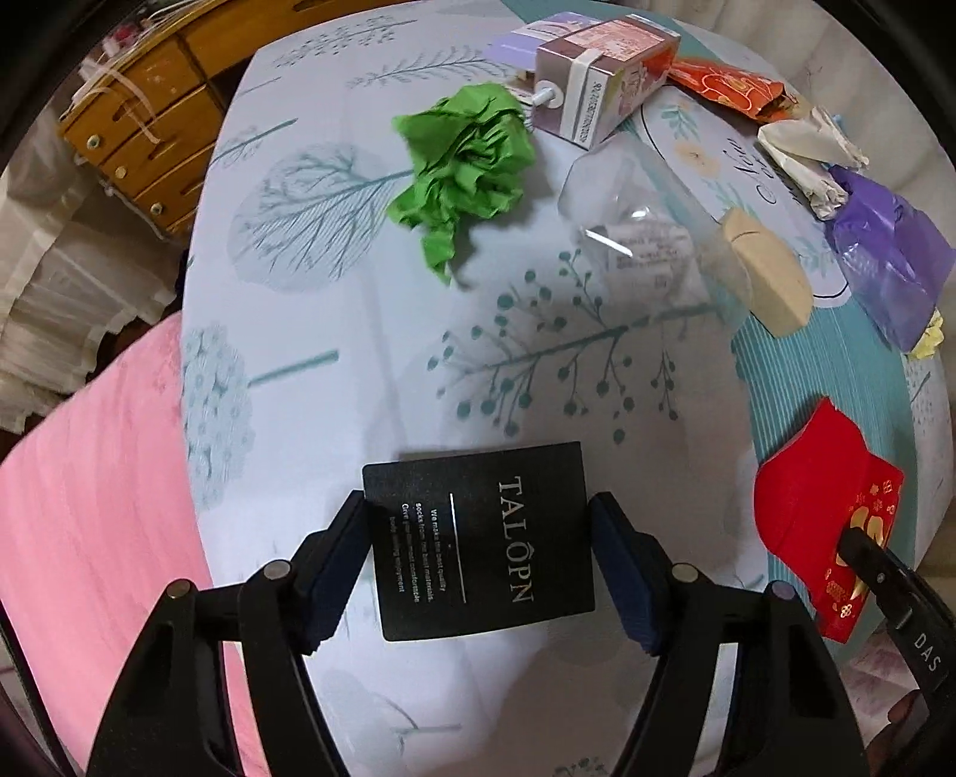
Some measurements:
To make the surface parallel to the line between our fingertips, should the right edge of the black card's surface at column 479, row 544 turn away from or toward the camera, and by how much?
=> turn it toward the camera by 4 deg
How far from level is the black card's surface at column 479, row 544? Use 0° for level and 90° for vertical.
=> 6 deg
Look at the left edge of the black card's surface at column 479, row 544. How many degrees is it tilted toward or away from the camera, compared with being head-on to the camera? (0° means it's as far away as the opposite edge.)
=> toward the camera by 6 deg
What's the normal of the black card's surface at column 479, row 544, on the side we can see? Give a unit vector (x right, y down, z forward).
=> [0.09, -0.25, -0.96]
